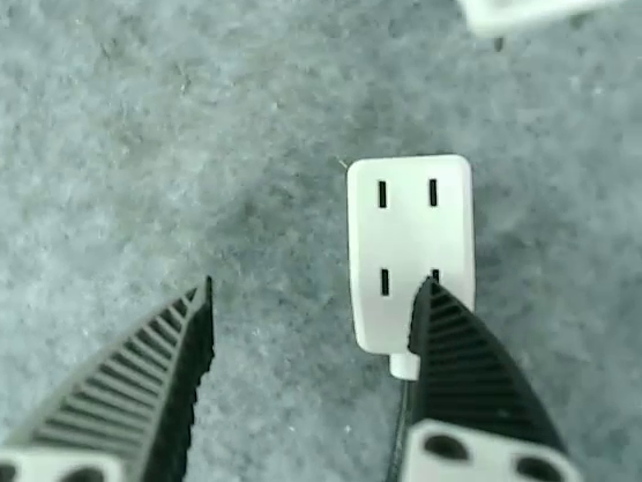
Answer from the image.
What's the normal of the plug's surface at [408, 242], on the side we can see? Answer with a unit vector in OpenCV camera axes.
x=-0.13, y=0.02, z=-0.99

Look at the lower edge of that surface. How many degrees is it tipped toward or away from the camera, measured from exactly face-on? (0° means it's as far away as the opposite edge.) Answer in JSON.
{"direction": "away", "degrees": 1}

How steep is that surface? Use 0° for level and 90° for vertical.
2°

